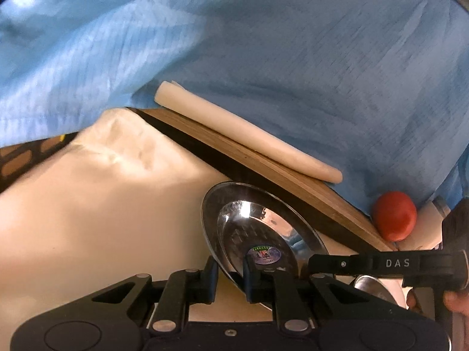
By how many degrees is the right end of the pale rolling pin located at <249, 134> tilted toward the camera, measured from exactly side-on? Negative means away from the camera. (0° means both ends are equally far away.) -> -23
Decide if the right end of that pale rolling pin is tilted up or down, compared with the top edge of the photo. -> Down
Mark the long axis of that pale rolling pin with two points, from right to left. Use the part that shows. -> <338, 186> and <156, 92>
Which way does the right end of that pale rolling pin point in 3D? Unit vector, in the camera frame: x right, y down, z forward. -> (0.86, 0.38, 0.34)
